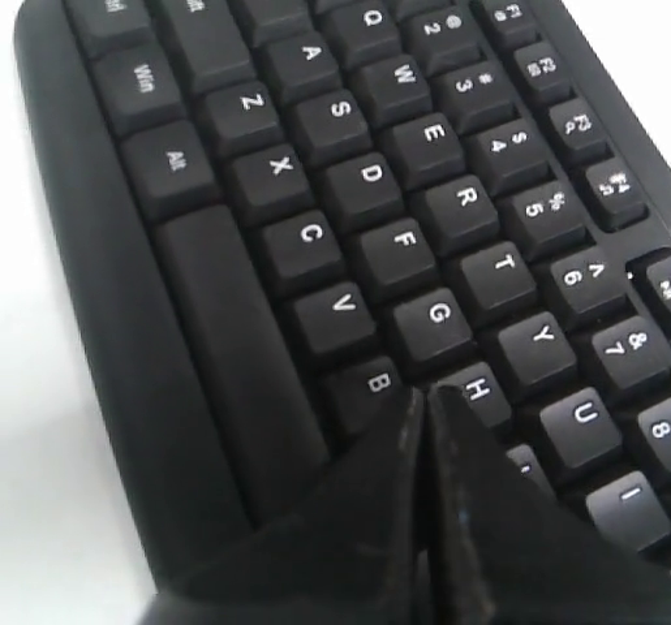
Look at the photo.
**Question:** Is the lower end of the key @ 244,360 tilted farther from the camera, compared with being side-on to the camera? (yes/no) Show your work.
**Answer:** Ends: lower 298,509; upper 190,213
Axis, upper to lower (right, down, forward): x=0.37, y=0.88, z=-0.31
Result: No

